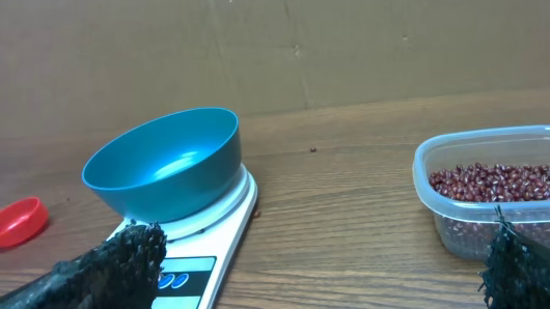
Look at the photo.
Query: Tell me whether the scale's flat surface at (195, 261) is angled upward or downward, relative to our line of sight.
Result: Up.
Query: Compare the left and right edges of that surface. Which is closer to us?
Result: Right.
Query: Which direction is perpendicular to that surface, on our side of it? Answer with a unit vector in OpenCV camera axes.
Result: (-0.25, -0.78, -0.57)
